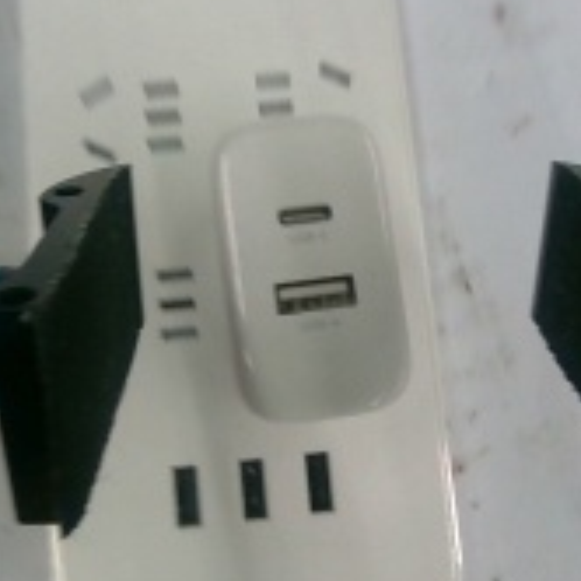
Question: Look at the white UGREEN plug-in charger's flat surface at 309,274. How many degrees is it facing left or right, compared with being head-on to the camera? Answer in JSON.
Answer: {"direction": "right", "degrees": 5}

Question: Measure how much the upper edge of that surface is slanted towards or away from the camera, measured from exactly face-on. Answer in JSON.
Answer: {"direction": "away", "degrees": 7}

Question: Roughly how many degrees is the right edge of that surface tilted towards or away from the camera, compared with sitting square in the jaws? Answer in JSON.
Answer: {"direction": "away", "degrees": 2}

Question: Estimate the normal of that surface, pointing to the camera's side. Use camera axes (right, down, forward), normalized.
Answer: x=0.05, y=-0.10, z=-0.99

